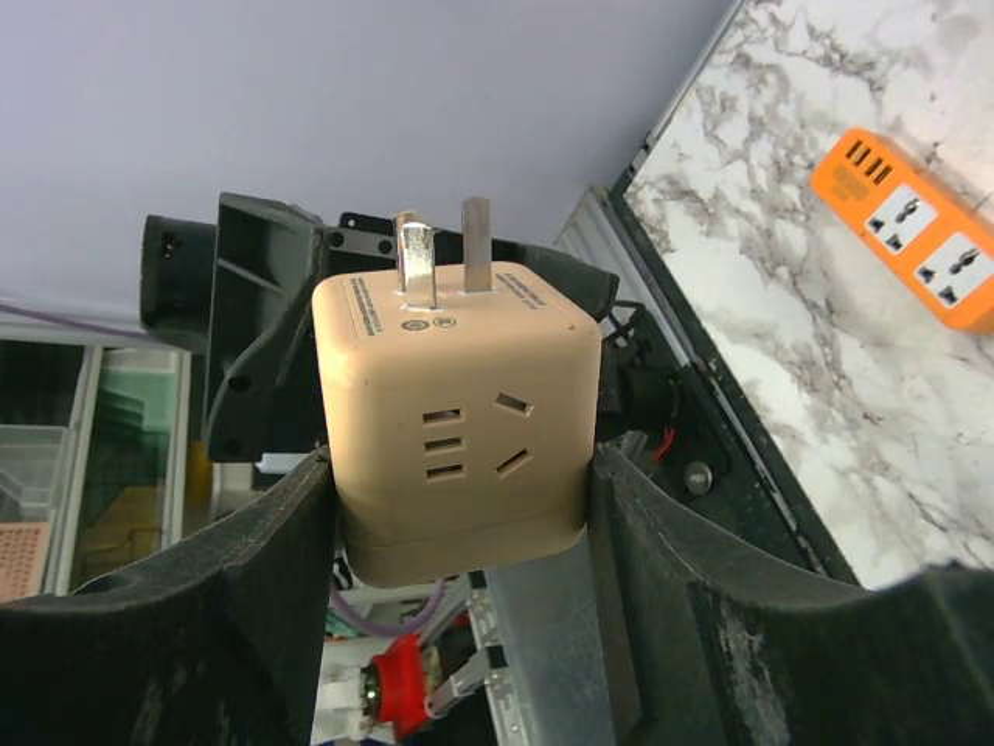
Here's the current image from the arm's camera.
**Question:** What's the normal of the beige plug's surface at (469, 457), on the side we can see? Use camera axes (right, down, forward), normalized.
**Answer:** (0.28, 0.41, -0.87)

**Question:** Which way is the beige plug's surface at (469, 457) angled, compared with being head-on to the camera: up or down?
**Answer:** Down

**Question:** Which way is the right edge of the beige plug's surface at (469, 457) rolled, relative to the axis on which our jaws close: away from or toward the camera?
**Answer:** Away from the camera

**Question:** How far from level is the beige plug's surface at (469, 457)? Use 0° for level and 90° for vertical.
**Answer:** 83 degrees

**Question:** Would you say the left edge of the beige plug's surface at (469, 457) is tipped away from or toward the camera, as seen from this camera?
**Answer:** Toward the camera

